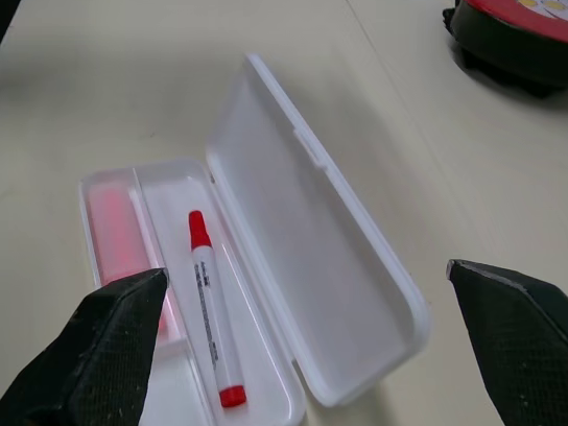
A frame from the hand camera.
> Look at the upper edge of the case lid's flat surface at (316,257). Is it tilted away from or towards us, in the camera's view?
Towards
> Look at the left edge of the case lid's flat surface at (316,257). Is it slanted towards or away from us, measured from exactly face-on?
Away
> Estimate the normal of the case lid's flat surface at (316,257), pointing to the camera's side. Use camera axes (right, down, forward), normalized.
[-0.87, 0.07, -0.49]
